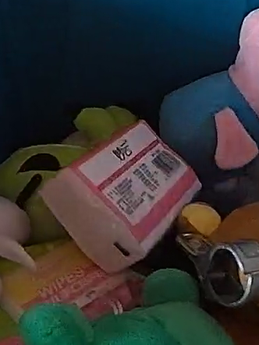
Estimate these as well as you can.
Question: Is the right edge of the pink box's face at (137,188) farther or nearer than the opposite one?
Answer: Farther.

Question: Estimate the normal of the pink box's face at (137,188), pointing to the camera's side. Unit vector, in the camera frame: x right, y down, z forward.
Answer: [0.56, -0.51, -0.65]

